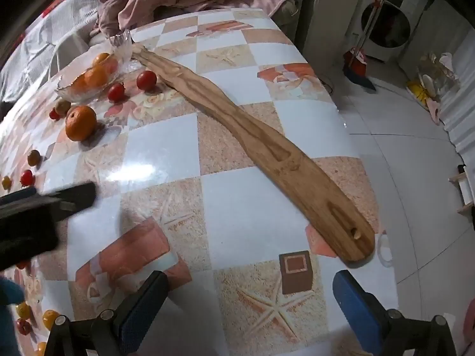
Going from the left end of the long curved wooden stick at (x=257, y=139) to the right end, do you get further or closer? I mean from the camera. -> closer
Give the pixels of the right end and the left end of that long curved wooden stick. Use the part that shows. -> (x=368, y=256) and (x=129, y=48)
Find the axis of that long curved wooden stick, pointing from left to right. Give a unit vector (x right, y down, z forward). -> [0.63, 0.67, -0.39]
